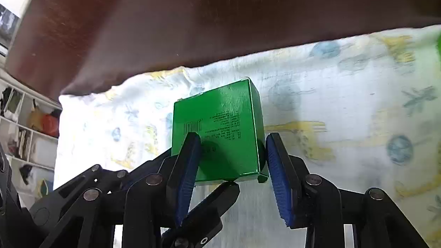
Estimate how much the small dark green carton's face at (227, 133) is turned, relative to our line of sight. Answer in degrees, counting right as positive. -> -26
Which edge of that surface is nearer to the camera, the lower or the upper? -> Lower
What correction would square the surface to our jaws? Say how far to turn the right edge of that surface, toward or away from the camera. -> Turn it 24° away from the camera
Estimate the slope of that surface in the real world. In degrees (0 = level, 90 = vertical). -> 3°
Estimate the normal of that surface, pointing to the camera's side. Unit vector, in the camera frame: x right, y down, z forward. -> x=-0.46, y=-0.27, z=-0.85
